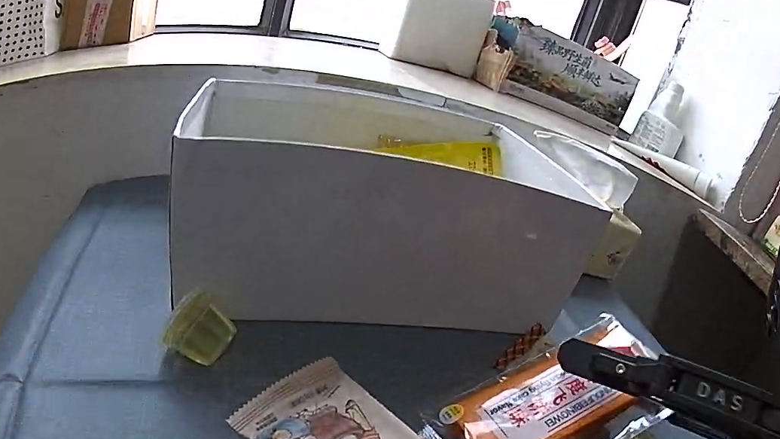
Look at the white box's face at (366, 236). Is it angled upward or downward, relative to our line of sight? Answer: Downward.
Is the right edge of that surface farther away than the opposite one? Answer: Yes.
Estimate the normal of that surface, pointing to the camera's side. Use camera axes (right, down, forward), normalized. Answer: (0.23, 0.45, -0.86)
